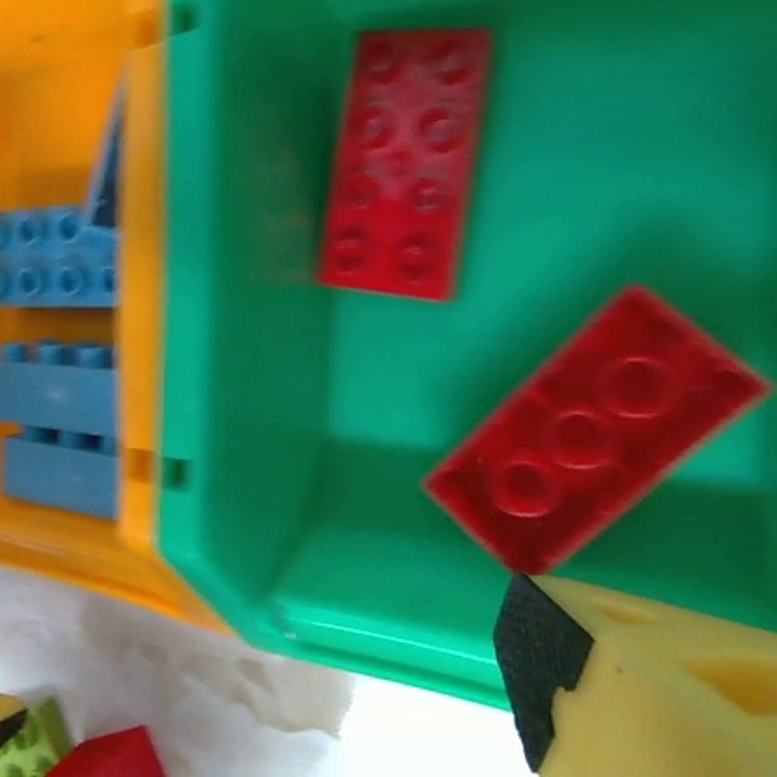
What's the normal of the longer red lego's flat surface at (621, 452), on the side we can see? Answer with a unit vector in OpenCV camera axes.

x=-0.22, y=0.09, z=-0.97

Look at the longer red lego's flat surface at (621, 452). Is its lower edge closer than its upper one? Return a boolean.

false

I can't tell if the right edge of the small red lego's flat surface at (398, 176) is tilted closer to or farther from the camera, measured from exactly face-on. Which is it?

closer to the camera

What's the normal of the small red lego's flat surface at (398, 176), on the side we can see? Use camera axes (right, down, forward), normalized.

x=-0.19, y=0.10, z=-0.98

